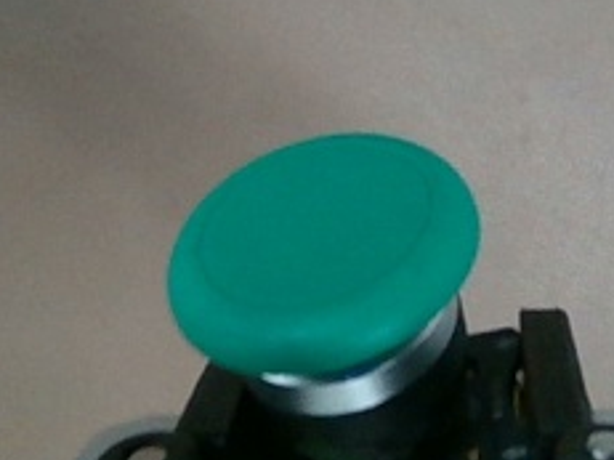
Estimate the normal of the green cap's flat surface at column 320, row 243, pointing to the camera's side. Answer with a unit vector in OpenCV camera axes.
(-0.19, -0.71, -0.67)
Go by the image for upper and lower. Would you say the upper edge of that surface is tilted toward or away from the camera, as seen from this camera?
Away
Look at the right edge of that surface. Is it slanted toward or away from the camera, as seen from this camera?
Toward
